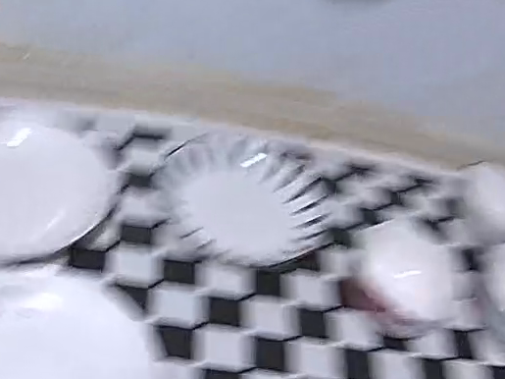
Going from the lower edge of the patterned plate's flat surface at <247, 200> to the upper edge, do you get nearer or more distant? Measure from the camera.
More distant.
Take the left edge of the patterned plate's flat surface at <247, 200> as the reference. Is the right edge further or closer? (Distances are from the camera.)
Further.
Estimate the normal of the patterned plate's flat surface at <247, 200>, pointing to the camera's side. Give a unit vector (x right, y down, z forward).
(0.22, -0.73, -0.65)
